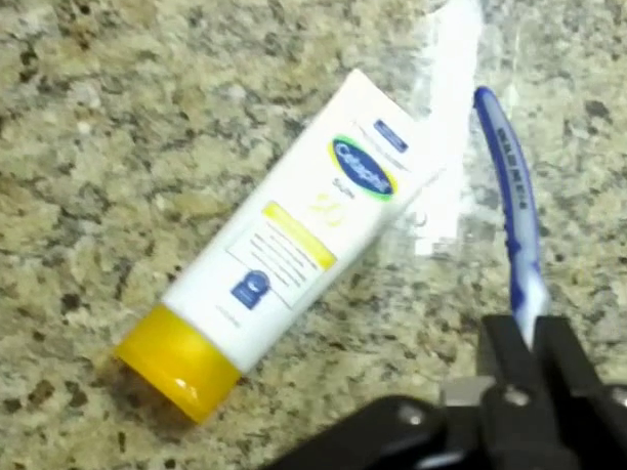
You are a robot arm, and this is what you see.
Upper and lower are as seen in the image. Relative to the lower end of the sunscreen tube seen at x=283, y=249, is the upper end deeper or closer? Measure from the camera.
deeper
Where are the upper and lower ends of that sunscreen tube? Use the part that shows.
x=406, y=113 and x=157, y=391
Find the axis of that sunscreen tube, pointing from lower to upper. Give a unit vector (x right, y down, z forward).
x=0.61, y=-0.70, z=0.38
